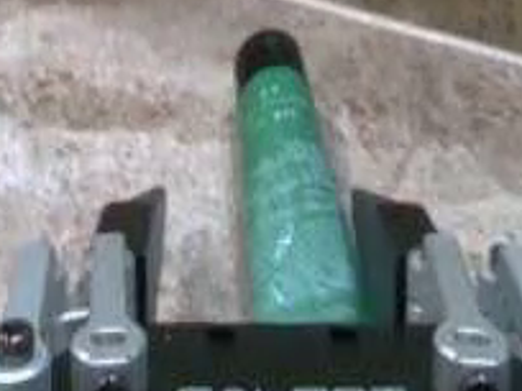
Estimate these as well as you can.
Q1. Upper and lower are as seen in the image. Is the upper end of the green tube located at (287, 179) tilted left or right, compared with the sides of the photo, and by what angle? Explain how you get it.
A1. Ends: upper (265, 30); lower (311, 336)
Result: 8° left

